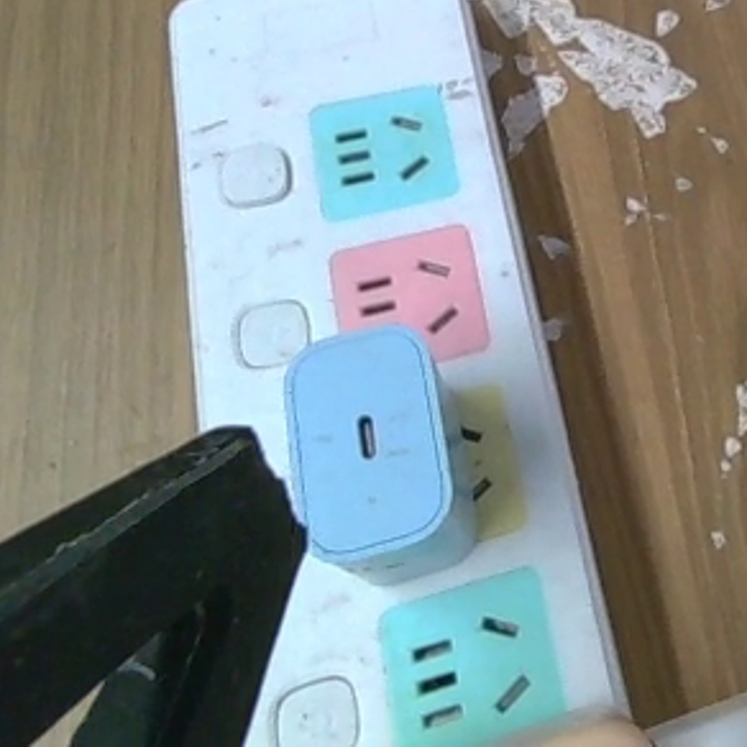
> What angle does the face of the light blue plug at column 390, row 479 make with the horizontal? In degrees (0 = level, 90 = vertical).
1 degree
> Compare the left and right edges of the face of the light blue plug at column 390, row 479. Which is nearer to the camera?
right
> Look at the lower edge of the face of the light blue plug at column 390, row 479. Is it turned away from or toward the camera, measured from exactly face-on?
toward
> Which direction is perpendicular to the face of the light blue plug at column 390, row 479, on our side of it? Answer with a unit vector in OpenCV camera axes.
(-0.20, -0.27, -0.94)
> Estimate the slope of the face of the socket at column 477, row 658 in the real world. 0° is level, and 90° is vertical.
0 degrees
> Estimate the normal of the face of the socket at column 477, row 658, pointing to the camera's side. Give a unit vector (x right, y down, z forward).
(-0.19, -0.26, -0.95)
